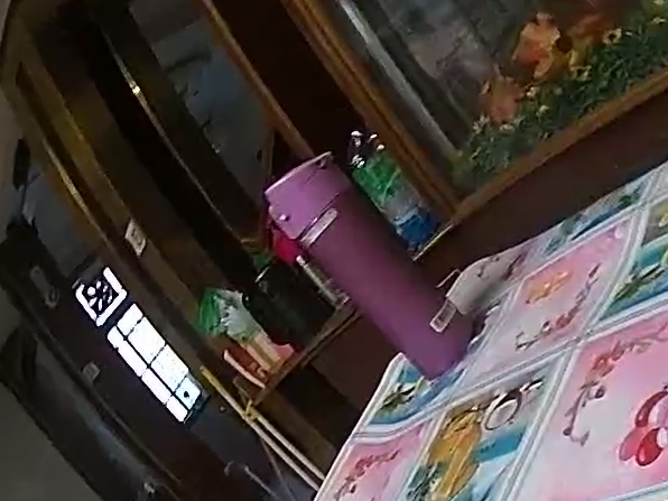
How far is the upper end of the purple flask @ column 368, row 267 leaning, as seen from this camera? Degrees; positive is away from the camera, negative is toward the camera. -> -3
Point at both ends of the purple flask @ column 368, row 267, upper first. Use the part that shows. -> column 283, row 169 and column 458, row 363
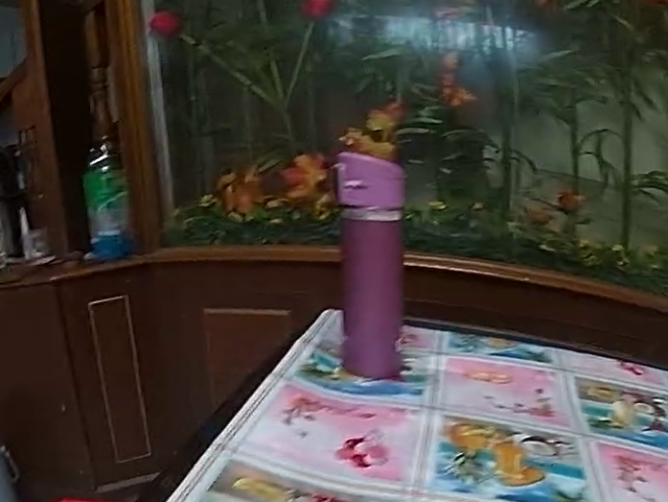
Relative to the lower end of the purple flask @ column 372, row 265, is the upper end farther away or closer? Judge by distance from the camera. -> Closer
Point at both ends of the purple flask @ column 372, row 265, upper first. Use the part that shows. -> column 370, row 153 and column 370, row 378
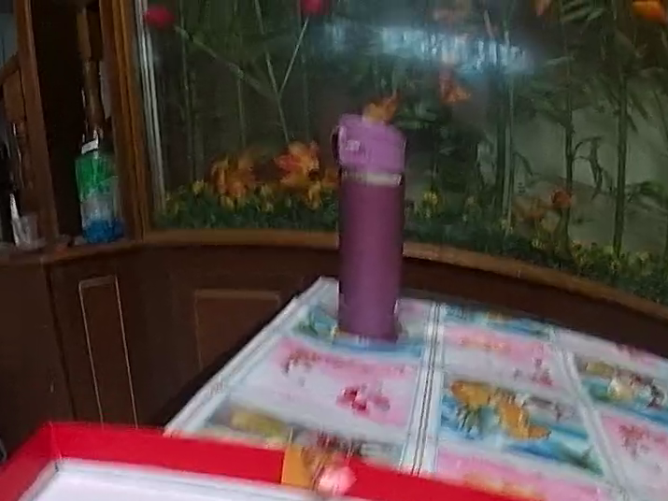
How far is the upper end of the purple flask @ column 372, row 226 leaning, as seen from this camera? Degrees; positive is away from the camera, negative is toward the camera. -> -7
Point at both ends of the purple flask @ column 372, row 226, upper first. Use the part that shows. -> column 373, row 116 and column 366, row 338
